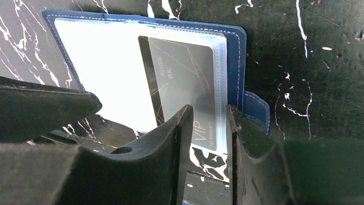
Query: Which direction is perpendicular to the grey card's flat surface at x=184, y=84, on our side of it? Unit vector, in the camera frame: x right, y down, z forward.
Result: [-0.50, 0.56, -0.66]
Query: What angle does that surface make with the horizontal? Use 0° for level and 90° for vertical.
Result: 2 degrees
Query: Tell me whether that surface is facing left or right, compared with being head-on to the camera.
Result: left
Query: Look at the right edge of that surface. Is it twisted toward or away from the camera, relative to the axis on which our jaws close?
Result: toward
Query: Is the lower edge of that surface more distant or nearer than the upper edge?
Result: more distant
